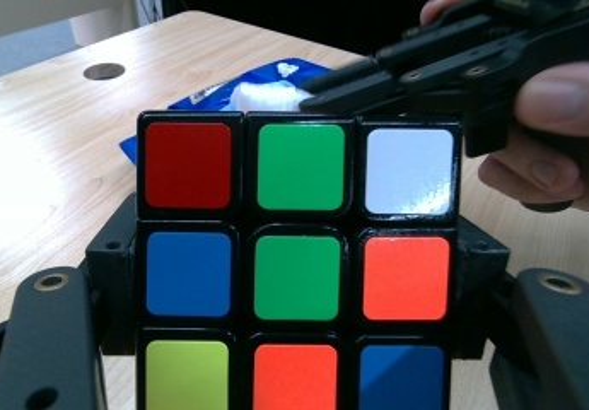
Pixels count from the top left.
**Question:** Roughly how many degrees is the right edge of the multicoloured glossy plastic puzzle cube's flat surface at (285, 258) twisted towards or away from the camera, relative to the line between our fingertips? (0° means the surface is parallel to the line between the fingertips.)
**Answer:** towards the camera by 2 degrees

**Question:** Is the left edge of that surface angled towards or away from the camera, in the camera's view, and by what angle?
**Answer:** towards the camera by 5 degrees

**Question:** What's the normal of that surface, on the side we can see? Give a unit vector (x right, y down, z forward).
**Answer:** (0.11, 0.02, -0.99)

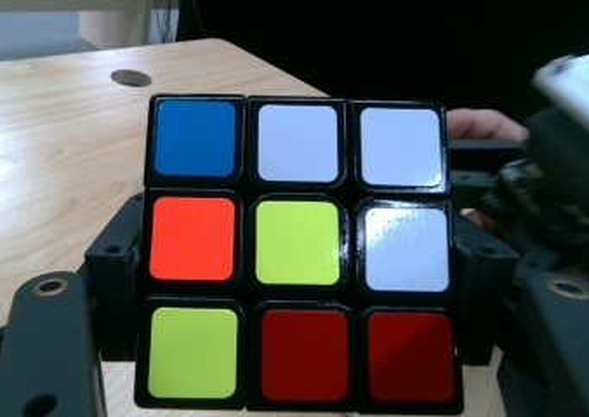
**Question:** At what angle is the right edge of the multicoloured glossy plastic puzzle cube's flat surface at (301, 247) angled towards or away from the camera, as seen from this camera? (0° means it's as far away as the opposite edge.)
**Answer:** away from the camera by 6 degrees

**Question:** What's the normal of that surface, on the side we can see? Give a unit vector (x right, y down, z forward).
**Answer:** (0.09, -0.18, -0.98)

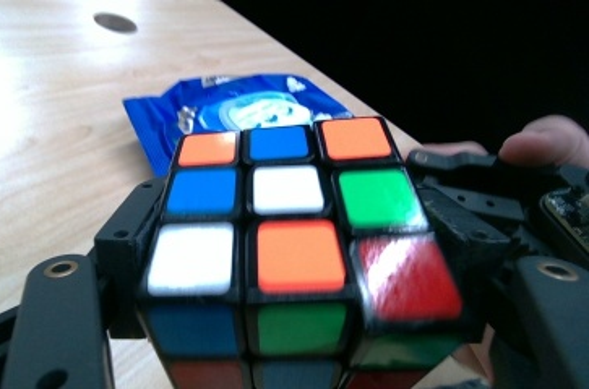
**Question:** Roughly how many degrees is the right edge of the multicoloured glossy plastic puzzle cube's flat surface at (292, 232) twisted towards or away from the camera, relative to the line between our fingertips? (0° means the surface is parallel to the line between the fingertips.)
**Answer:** towards the camera by 4 degrees

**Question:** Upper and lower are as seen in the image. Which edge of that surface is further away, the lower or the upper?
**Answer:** the upper edge

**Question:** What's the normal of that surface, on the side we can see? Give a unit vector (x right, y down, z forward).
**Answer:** (0.04, -0.67, -0.74)

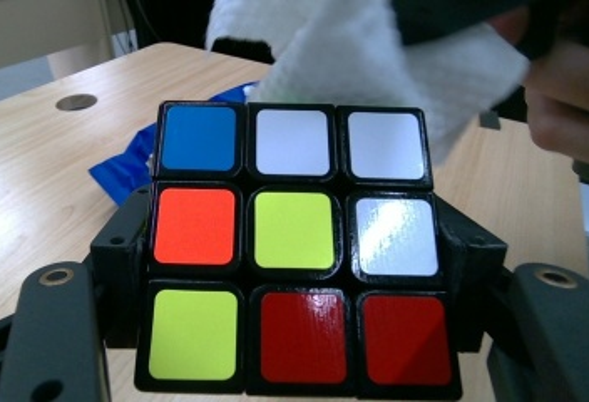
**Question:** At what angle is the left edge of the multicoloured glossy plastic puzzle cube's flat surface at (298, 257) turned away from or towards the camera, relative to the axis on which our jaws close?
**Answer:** away from the camera by 2 degrees

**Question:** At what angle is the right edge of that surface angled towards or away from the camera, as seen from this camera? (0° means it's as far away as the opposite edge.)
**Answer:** away from the camera by 7 degrees

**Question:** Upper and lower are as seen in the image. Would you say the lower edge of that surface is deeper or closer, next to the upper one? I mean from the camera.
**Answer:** closer

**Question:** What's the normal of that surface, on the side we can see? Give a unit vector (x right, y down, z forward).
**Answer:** (0.11, -0.32, -0.94)

